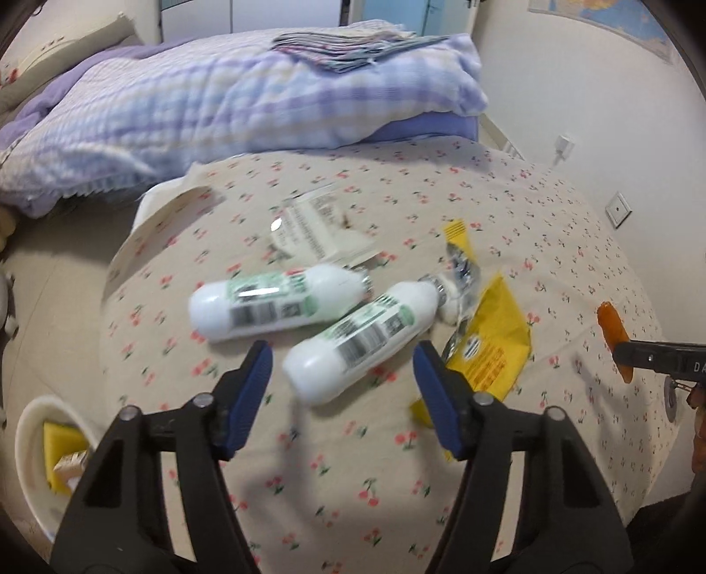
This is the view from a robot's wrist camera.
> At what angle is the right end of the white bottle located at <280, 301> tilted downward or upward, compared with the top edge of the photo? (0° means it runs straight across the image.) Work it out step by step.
Ends: right <370, 285>; left <190, 317>
Result: 10° up
